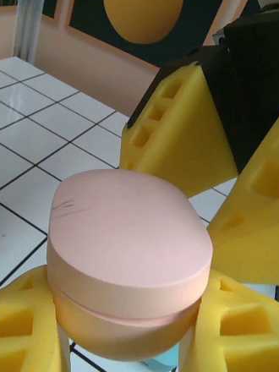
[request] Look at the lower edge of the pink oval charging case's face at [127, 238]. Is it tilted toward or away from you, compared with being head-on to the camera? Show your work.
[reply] Normal (right, down, forward): [0.15, -0.81, -0.57]
Result: Toward.
